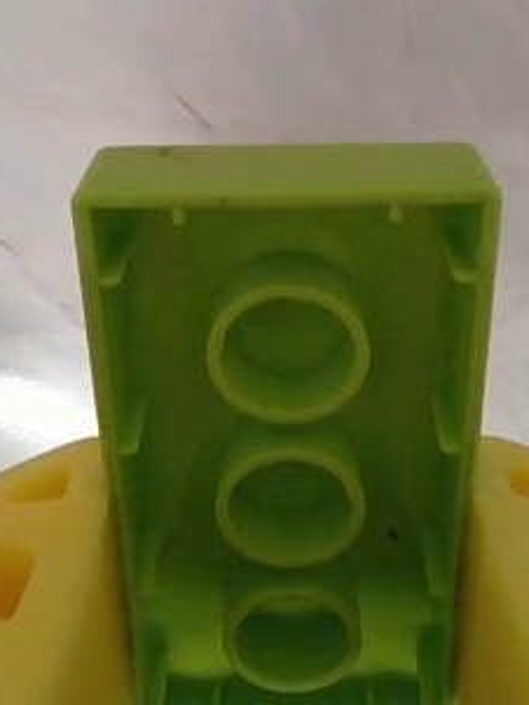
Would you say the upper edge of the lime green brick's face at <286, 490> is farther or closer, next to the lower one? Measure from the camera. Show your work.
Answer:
Normal (right, down, forward): [-0.04, 0.46, -0.89]
Result: closer
